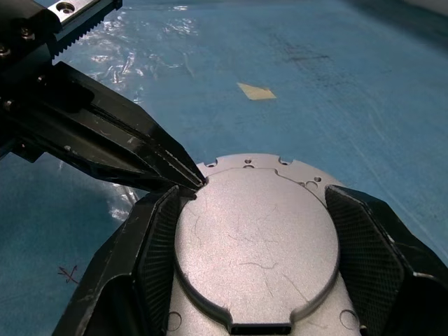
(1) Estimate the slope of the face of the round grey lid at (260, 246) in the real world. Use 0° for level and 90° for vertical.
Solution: 8°
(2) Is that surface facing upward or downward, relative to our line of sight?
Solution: up
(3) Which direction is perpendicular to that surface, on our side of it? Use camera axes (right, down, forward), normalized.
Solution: x=-0.03, y=-0.72, z=-0.69
